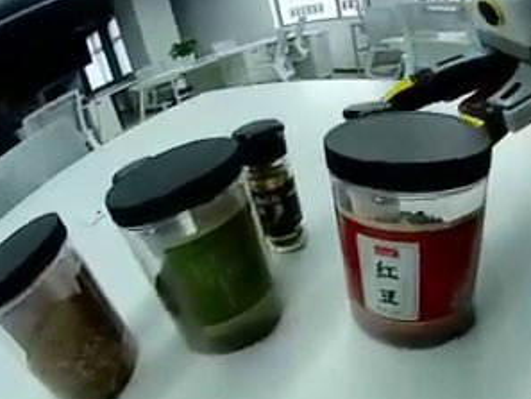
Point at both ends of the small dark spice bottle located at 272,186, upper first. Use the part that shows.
257,121 and 288,251
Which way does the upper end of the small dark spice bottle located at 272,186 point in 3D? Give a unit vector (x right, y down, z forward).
(-0.23, -0.88, -0.42)
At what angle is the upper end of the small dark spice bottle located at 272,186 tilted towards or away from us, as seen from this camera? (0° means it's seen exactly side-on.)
24 degrees towards
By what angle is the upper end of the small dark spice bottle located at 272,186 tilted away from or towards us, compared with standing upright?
1 degree away
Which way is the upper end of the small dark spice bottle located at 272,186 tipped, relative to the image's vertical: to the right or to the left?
left
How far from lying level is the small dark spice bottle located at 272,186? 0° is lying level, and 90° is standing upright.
88 degrees
